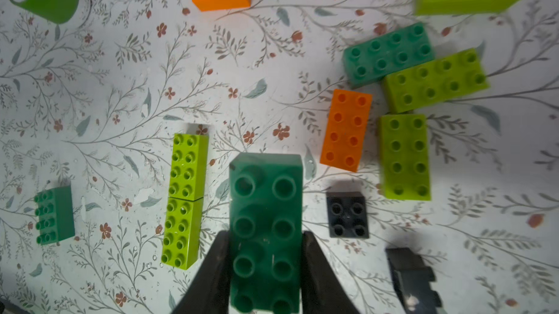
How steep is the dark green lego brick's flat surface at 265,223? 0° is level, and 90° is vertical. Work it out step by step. Normal (right, down, forward): (0.03, 0.03, -1.00)
Up: (-0.20, 0.05, -0.98)
Result: 13°.
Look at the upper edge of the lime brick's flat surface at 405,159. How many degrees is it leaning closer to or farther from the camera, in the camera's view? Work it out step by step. Normal (right, down, forward): (-0.26, 0.03, -0.97)
Result: 1° closer.
